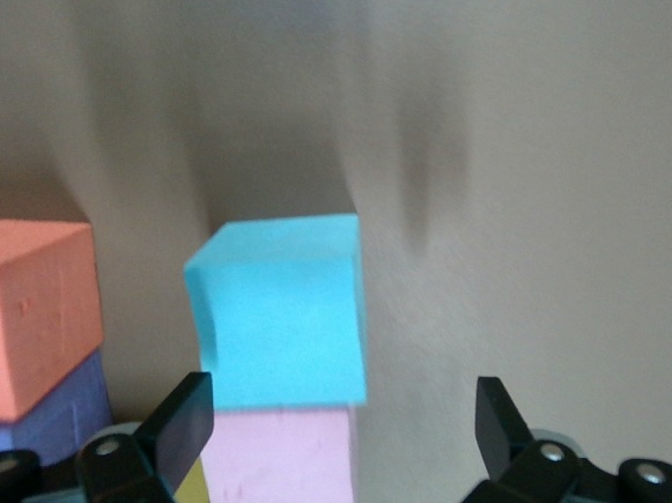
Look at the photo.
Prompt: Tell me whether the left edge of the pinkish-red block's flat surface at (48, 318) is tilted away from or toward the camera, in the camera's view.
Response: Toward.

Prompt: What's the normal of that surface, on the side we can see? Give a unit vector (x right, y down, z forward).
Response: (1.00, 0.06, -0.05)

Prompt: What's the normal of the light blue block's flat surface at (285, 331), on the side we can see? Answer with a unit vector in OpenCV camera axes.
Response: (-0.03, 0.32, -0.95)

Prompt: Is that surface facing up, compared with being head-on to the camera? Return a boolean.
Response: False

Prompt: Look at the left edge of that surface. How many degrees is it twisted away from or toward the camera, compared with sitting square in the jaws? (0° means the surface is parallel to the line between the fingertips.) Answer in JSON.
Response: {"direction": "toward", "degrees": 3}

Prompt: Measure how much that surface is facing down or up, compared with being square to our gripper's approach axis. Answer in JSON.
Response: {"direction": "down", "degrees": 11}

